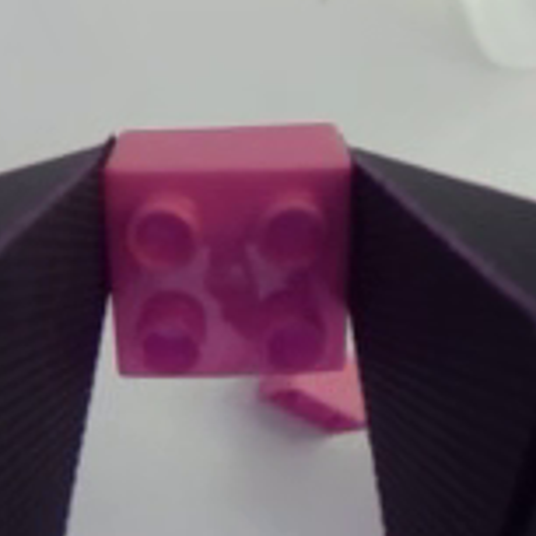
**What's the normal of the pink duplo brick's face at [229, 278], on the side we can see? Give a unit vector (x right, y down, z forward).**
(0.05, 0.47, -0.88)

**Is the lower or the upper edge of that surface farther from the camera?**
the lower edge

